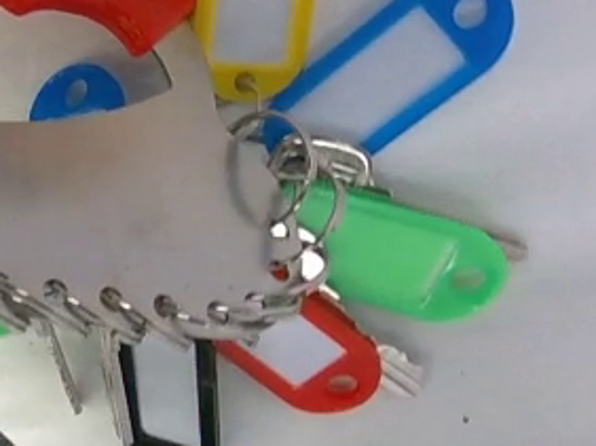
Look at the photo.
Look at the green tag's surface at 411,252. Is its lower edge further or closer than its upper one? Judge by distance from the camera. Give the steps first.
Normal (right, down, forward): (0.15, 0.21, -0.97)
Result: Further.
